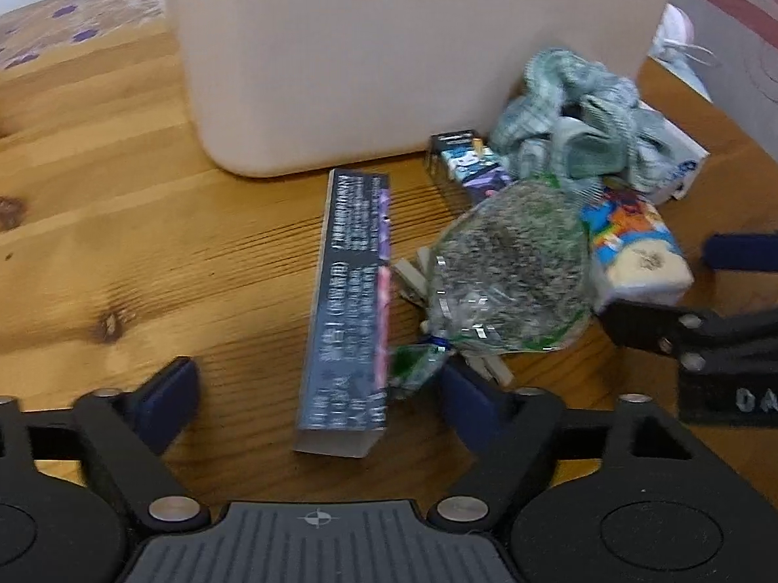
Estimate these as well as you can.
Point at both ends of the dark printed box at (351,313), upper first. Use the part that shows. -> (359,170) and (340,456)
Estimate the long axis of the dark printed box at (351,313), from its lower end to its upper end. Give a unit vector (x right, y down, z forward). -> (0.00, -0.78, 0.63)
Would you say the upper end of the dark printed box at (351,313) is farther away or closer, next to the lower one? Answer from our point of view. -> farther away
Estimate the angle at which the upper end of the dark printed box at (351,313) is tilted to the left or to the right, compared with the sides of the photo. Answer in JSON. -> {"direction": "right", "degrees": 4}
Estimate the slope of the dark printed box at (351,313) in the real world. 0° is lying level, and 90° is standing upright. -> 2 degrees
